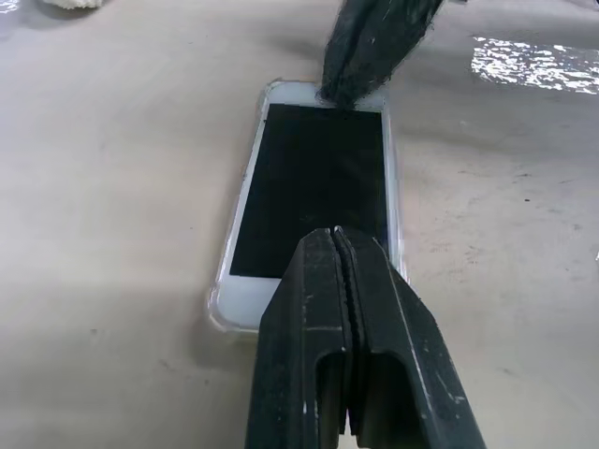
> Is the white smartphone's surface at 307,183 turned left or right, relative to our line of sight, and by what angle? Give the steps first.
Normal (right, down, forward): x=0.01, y=-0.56, z=-0.83
Result: Right by 2 deg
